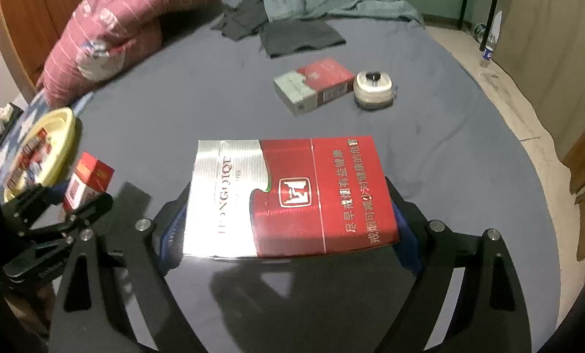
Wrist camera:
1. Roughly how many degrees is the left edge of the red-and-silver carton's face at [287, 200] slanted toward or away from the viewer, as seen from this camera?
toward by 1°
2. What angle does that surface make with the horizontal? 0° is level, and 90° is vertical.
9°
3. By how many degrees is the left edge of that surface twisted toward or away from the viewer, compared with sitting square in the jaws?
toward by 1°
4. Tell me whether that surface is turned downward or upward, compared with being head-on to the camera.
up
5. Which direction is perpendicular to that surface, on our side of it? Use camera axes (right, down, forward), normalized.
x=0.04, y=-0.46, z=-0.89
